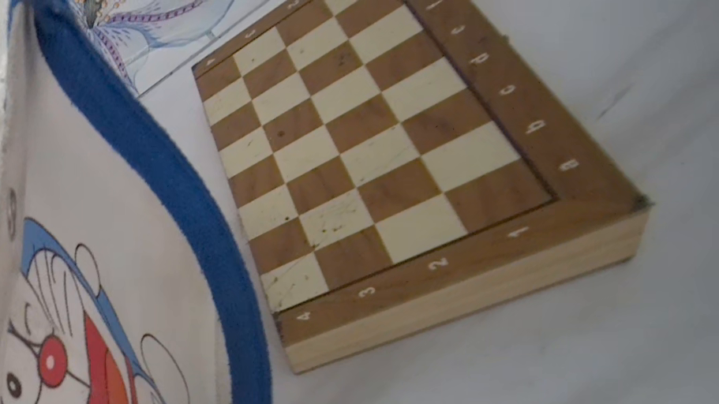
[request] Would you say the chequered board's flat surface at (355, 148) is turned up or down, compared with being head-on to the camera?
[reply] up
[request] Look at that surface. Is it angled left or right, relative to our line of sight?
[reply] left
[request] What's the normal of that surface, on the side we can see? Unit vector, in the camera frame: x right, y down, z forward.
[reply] [-0.19, -0.64, -0.74]
